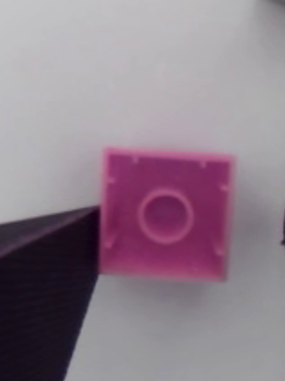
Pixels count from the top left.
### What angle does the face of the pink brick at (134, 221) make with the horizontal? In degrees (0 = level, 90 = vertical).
2 degrees

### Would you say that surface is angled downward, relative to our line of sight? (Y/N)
Y

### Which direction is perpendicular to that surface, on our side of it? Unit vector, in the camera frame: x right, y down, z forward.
[-0.09, 0.10, -0.99]

